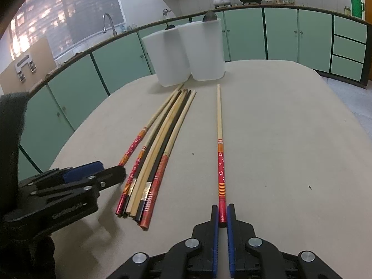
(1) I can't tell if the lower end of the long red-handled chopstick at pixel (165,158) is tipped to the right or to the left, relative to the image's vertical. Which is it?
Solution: Left.
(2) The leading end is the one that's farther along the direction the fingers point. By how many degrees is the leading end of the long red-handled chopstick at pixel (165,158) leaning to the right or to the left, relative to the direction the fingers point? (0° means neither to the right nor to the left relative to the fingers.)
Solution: 4° right.
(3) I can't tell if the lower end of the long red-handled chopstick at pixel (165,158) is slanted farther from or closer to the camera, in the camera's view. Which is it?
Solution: Closer.
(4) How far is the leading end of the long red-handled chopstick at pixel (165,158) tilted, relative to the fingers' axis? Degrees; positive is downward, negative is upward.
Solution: -35
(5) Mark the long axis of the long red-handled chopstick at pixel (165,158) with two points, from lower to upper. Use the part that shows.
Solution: (143,229) and (194,90)
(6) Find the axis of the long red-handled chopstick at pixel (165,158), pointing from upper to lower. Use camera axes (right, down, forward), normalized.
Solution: (-0.21, 0.65, -0.73)
